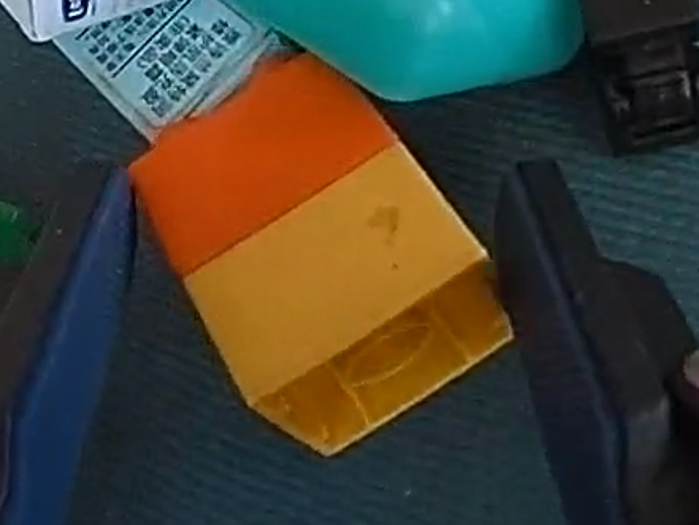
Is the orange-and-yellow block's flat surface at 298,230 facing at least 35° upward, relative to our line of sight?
no

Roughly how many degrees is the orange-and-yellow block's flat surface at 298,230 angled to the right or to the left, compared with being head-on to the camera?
17° left

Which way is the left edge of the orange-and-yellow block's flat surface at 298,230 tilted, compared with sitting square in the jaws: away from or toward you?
away

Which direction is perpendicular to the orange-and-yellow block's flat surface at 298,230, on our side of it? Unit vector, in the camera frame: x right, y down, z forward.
[-0.23, -0.31, -0.92]

